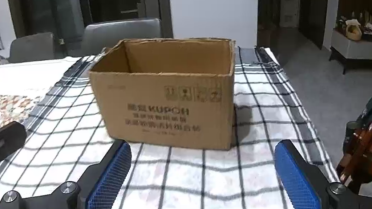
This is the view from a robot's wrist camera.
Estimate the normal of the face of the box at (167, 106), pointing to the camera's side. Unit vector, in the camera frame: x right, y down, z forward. (-0.21, 0.61, -0.77)
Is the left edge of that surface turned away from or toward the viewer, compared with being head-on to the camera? Away.
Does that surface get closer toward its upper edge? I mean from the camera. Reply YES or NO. YES
